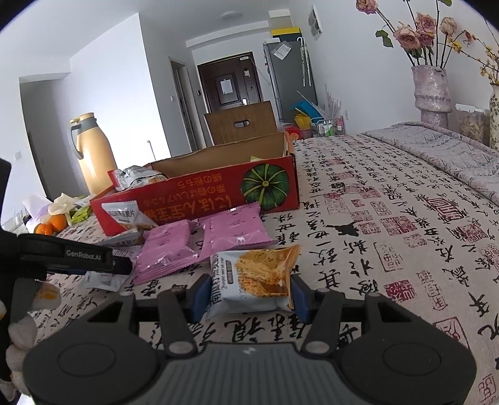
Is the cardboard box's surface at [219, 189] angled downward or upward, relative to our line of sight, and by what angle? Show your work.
Normal (right, down, forward): [-0.09, 0.46, -0.88]
Result: 25 degrees downward.
